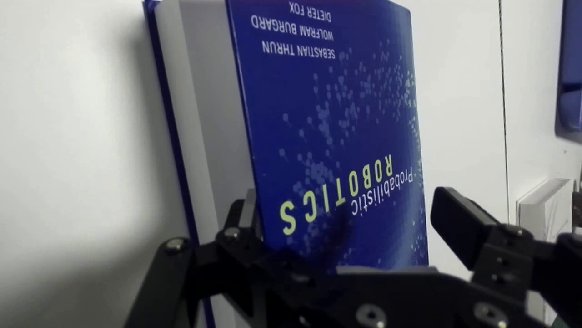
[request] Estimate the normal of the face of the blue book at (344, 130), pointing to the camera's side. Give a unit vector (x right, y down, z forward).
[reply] (0.72, -0.02, -0.70)
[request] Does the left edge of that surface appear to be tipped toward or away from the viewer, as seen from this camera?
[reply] Toward.
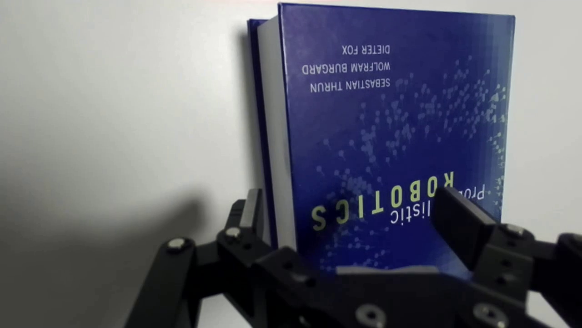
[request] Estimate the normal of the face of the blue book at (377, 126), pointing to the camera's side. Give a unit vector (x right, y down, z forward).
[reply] (0.45, 0.16, -0.88)
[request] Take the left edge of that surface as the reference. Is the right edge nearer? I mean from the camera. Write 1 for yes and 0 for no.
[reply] 0
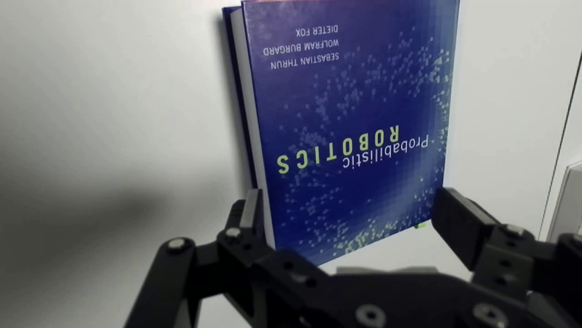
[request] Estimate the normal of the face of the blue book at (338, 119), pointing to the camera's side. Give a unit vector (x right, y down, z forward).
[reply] (0.43, 0.30, -0.85)
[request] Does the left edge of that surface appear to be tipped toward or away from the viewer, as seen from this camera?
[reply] Toward.
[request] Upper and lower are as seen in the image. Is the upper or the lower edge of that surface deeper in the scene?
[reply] Lower.
